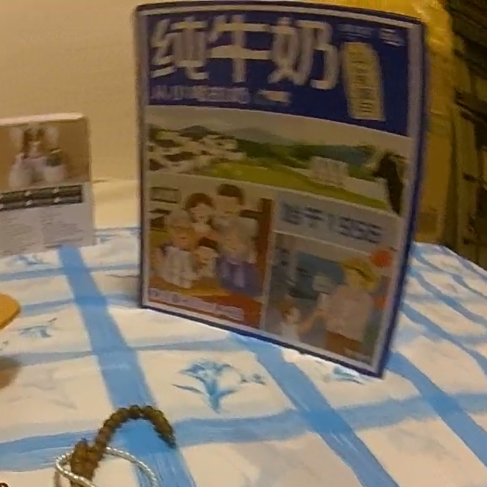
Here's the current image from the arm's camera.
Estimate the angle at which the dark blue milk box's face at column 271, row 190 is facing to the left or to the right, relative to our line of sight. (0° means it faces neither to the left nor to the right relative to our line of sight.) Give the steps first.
Normal (right, down, forward): [-0.34, 0.17, -0.92]
Result: Left by 17 degrees
